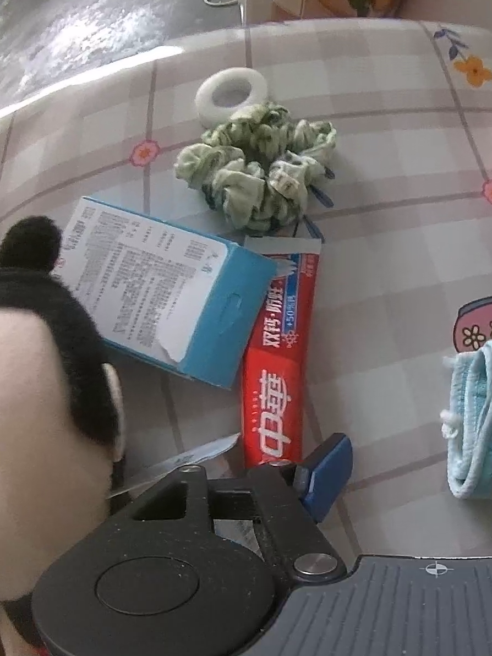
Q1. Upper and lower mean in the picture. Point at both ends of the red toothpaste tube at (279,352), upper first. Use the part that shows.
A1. (302,237) and (264,468)

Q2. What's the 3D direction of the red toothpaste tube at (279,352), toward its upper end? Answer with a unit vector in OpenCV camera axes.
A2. [0.20, -0.92, 0.35]

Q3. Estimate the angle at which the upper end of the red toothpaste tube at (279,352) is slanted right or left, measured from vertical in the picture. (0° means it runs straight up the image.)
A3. Right by 9 deg.

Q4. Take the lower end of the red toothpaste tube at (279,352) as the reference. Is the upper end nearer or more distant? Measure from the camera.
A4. More distant.

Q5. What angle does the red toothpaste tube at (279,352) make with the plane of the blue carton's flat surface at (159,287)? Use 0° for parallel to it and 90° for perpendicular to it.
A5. 7 deg.

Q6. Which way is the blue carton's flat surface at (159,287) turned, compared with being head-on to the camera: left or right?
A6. Left.

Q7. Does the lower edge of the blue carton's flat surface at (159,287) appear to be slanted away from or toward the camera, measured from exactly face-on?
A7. Toward the camera.

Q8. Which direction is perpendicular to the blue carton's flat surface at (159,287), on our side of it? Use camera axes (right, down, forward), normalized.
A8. [-0.13, -0.26, -0.96]

